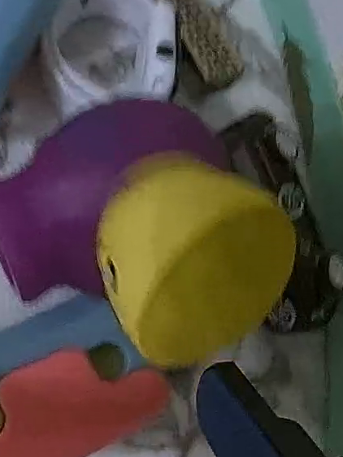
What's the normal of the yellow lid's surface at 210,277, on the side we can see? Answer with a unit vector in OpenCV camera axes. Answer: x=0.48, y=0.44, z=-0.76
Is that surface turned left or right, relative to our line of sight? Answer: Right.
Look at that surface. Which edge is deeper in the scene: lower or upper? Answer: Lower.
